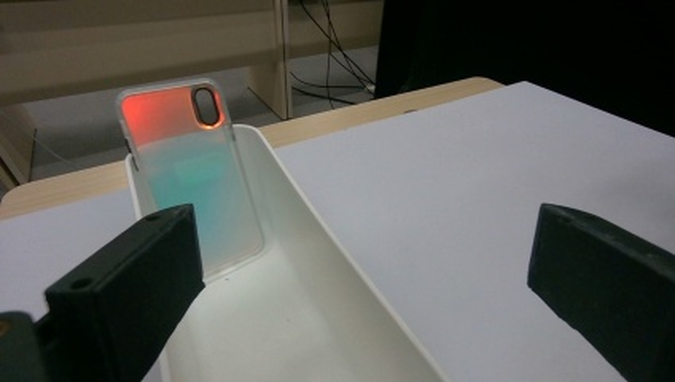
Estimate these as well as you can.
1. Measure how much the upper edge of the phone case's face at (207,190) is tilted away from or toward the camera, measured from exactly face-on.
8° toward the camera
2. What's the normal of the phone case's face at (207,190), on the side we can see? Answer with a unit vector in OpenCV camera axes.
x=0.47, y=0.15, z=-0.87
